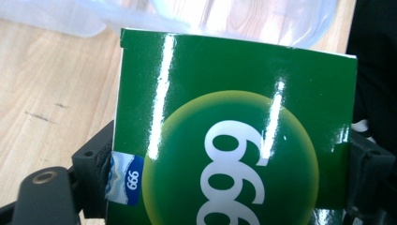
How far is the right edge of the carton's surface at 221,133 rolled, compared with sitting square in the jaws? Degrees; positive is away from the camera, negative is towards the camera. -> 0
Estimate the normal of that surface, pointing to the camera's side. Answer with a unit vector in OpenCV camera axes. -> [0.00, 0.01, -1.00]
